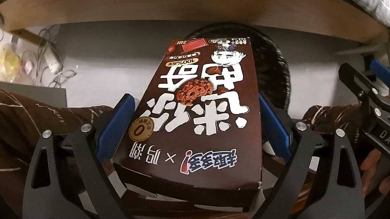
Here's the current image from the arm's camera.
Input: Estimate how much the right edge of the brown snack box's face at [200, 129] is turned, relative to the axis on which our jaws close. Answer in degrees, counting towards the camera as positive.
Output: 11
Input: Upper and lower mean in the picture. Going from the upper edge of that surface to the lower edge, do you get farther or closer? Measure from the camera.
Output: closer
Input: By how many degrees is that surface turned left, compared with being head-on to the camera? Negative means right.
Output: 10
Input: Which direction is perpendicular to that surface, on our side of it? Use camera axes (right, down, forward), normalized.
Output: (-0.18, -0.60, -0.78)
